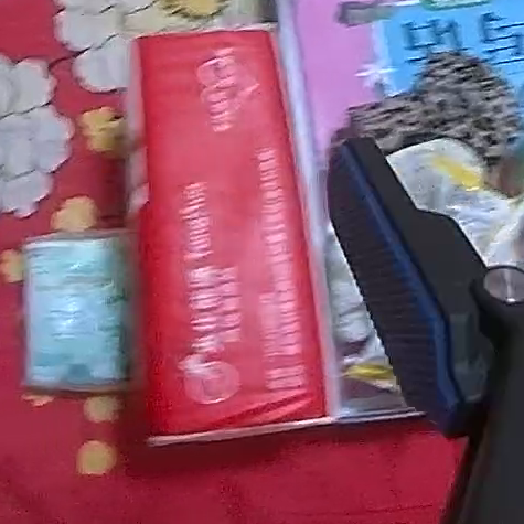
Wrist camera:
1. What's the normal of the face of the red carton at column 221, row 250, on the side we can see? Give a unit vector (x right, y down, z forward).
[0.11, -0.21, -0.97]
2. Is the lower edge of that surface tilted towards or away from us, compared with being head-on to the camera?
towards
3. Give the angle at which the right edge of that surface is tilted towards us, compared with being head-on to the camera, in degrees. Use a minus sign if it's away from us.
-3
